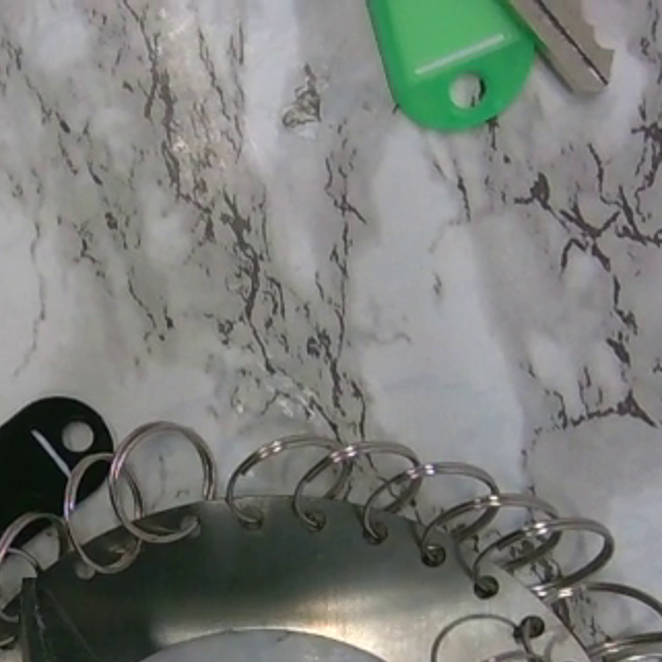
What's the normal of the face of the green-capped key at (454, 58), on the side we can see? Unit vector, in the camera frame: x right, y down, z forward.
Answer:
x=0.21, y=0.05, z=-0.98
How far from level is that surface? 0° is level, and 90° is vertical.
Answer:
3°.
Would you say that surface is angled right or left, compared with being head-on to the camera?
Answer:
Right.
